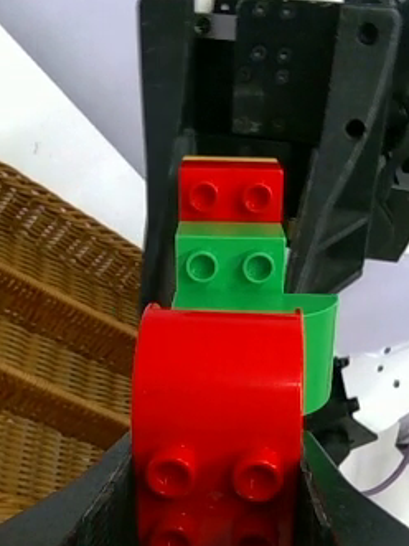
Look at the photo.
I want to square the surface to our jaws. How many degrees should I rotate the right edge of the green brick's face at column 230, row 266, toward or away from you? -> Turn it away from me by 1 degree
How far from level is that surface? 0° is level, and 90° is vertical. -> 75 degrees
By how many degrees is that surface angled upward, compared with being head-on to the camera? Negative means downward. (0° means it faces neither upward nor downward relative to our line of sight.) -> -17
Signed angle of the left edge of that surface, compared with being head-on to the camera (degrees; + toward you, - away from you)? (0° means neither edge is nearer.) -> -3
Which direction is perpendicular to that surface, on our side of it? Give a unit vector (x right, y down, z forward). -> (-0.08, 0.30, -0.95)
